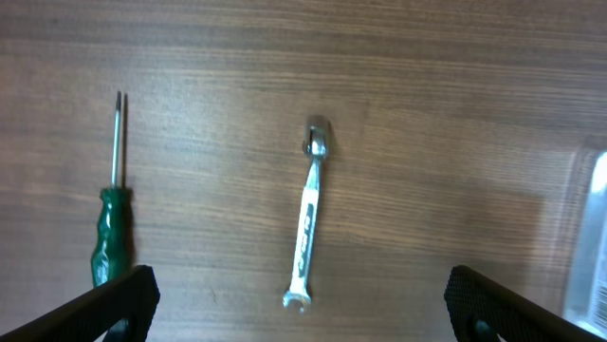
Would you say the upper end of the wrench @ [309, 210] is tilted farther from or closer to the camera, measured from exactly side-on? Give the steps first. Ends: upper [321, 116]; lower [295, 312]
Axis, lower to upper (right, down, forward): [0.12, -0.94, -0.31]
Result: closer
